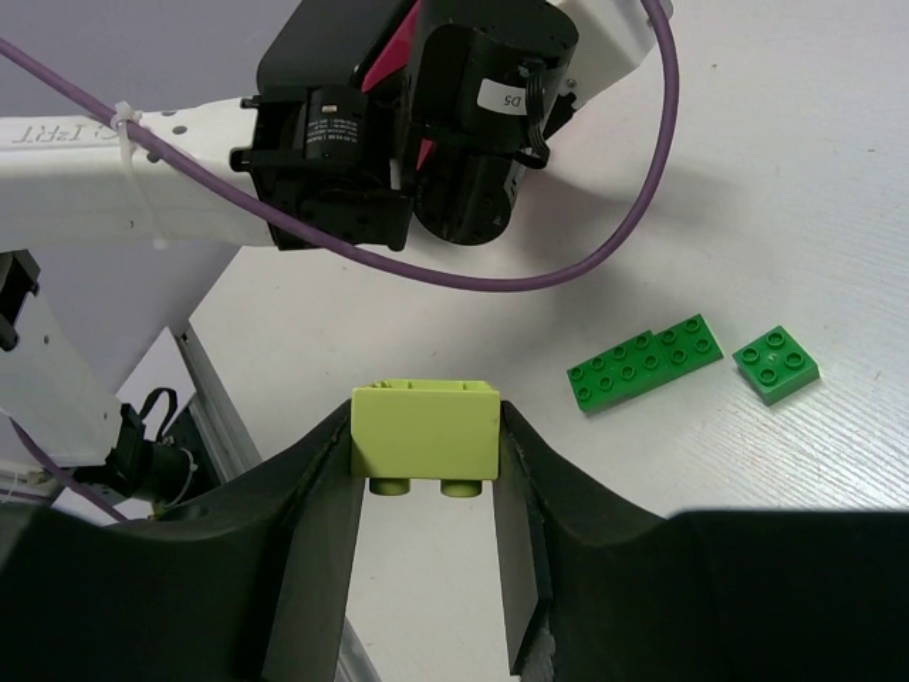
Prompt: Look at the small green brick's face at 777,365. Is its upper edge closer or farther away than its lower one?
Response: farther away

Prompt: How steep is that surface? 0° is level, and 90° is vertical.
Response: 2 degrees

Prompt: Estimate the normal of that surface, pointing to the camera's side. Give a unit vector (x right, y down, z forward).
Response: [-0.56, -0.38, -0.74]

